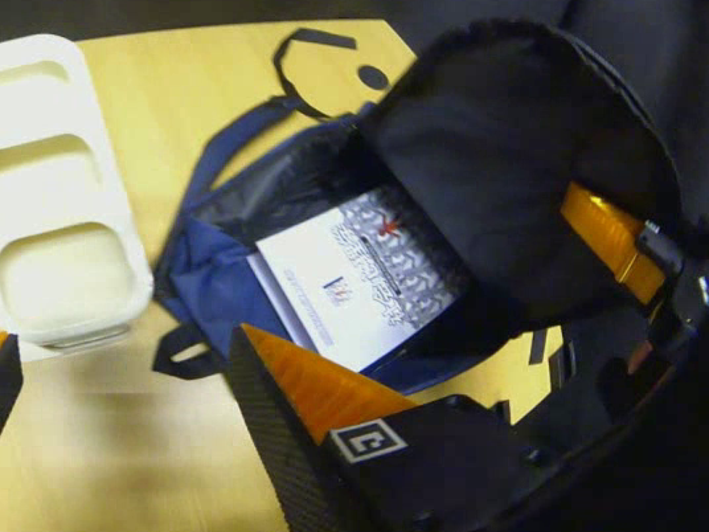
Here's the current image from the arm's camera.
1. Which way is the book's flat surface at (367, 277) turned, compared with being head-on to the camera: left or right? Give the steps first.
Normal (right, down, forward): (0.49, -0.27, -0.83)
Result: right
